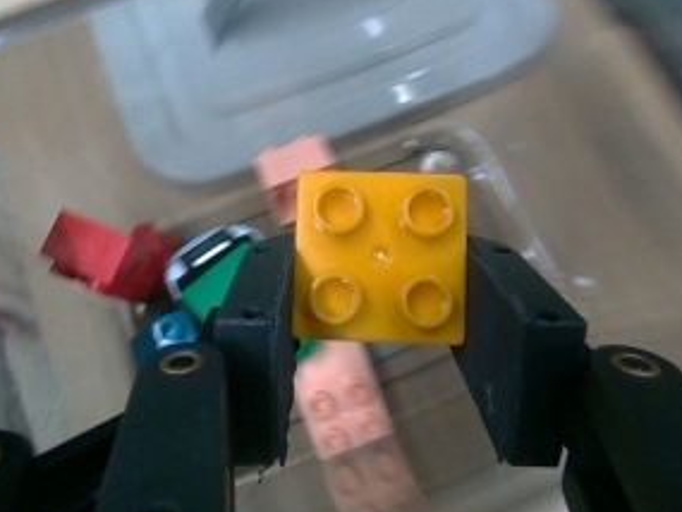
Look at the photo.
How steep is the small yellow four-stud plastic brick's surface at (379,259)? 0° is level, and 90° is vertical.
14°

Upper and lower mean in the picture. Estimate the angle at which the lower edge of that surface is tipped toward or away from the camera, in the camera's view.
toward by 1°

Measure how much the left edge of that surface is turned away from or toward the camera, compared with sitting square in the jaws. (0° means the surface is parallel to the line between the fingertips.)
away by 3°

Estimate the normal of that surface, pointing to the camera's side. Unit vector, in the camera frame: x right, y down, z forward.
[-0.01, -0.03, -1.00]

